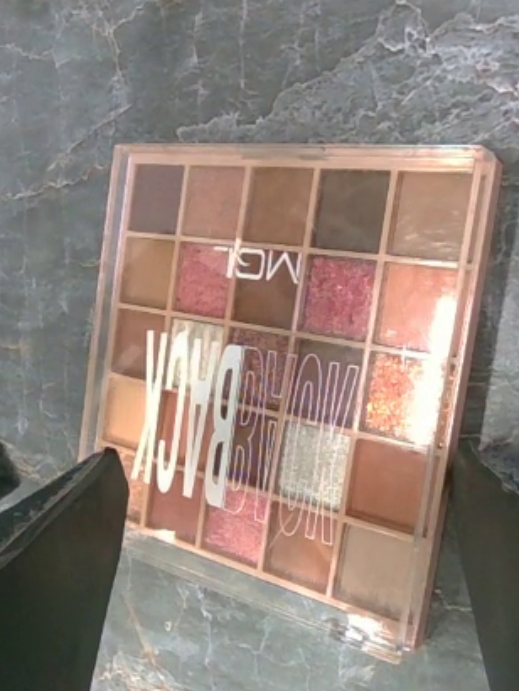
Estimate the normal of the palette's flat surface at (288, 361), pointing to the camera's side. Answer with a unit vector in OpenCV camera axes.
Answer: [-0.57, -0.04, -0.82]
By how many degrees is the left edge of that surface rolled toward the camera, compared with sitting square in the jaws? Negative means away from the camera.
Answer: -32
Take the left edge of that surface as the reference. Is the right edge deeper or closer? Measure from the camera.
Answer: Closer
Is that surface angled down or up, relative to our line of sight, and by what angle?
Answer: Up by 2°
